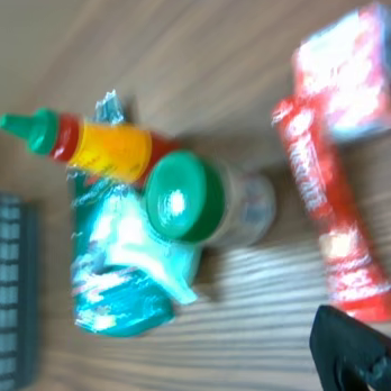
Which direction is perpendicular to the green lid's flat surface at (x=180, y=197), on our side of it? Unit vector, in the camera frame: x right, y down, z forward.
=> (-0.69, -0.16, -0.71)
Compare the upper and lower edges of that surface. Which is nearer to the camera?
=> Lower.
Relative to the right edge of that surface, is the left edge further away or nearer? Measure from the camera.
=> Further away.
